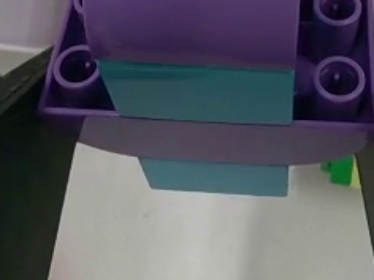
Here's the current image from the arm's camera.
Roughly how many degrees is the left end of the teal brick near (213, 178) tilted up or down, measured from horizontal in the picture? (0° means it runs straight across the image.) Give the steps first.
Ends: left (138, 173); right (287, 182)
Result: Up by 3°

